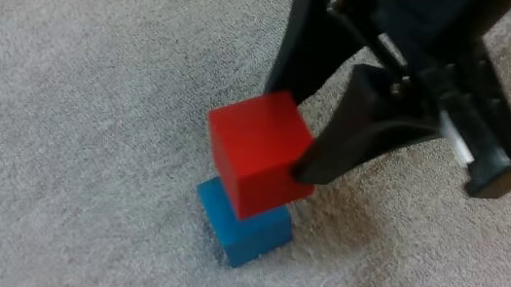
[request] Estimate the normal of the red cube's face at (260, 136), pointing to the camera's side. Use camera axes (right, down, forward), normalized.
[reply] (0.01, -0.52, -0.86)
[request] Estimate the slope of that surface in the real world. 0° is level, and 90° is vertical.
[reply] 7°.
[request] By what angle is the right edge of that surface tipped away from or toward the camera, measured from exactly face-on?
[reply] Away by 1°.
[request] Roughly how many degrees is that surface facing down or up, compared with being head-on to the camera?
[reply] Up by 32°.
